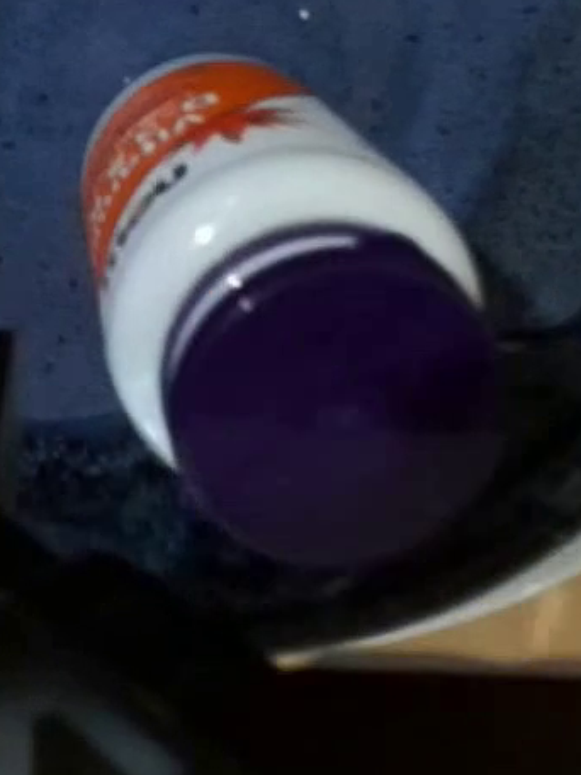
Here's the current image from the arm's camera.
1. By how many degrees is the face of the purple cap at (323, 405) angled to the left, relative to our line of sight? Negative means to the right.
-12
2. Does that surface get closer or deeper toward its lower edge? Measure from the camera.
deeper
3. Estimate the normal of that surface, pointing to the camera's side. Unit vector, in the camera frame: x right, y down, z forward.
x=0.16, y=0.35, z=-0.92
